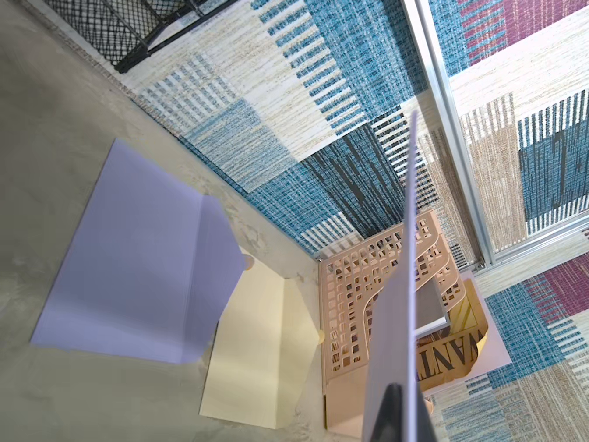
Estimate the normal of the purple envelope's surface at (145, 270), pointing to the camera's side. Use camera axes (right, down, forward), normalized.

x=0.78, y=-0.45, z=-0.43

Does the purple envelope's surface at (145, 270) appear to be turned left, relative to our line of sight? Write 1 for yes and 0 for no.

0

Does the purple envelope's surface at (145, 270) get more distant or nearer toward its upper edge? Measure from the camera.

more distant

